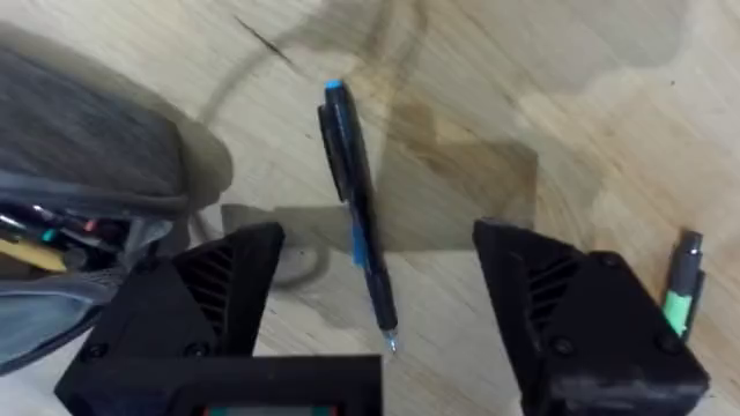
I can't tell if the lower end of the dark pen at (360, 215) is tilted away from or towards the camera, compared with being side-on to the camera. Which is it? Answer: Away from the camera
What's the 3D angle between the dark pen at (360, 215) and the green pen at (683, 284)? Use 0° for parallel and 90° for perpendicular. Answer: 9 degrees
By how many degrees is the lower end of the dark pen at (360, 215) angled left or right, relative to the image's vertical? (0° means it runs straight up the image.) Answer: 14 degrees right
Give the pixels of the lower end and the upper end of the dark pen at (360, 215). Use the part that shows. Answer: (394, 351) and (327, 81)
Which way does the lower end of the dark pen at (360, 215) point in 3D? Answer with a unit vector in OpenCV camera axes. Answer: x=0.22, y=0.92, z=0.33
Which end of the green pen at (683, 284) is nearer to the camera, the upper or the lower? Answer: The upper end
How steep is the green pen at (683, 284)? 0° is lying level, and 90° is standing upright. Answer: 4 degrees
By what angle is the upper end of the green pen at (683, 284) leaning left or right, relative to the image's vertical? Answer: 7 degrees right
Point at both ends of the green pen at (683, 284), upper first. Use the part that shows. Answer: (690, 231) and (677, 339)
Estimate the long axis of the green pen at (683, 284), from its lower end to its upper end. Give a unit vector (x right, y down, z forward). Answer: x=-0.08, y=-0.96, z=-0.27
